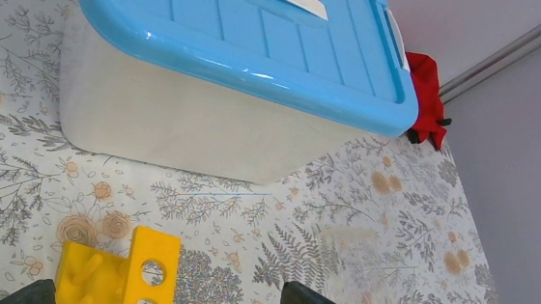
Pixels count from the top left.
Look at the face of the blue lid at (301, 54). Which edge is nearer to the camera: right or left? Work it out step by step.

Normal (right, down, forward): [0.61, -0.51, -0.61]
Result: The left edge.

